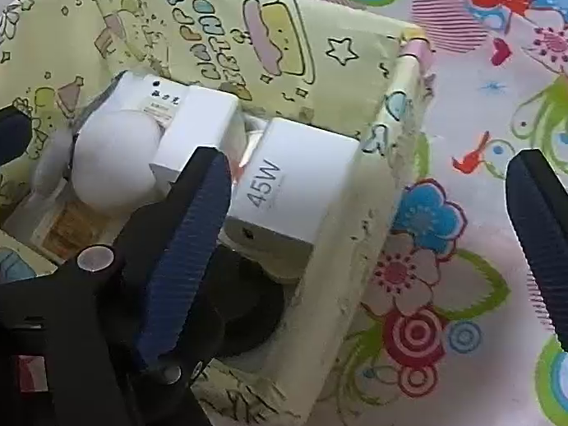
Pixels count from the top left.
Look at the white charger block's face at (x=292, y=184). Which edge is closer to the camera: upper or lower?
The lower edge
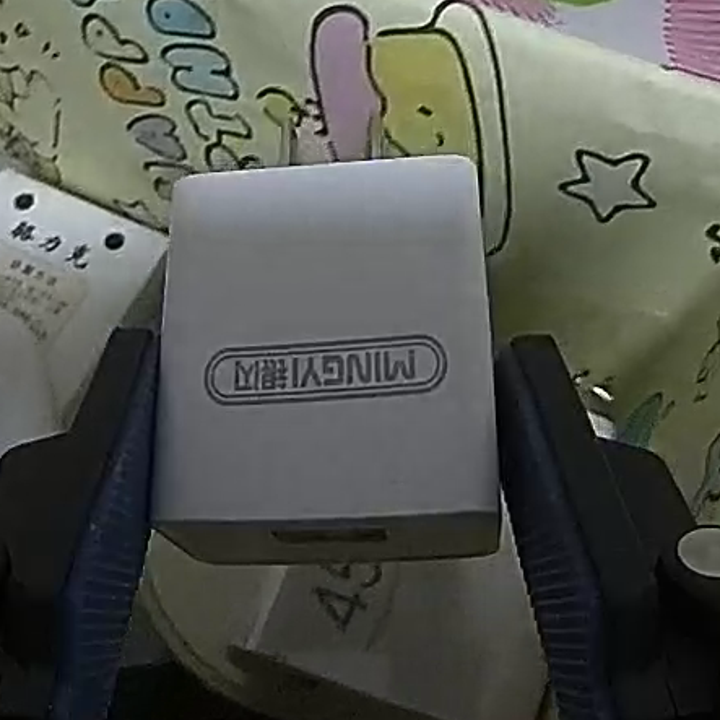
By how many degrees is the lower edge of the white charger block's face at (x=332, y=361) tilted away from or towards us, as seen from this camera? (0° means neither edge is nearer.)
Towards us by 19 degrees
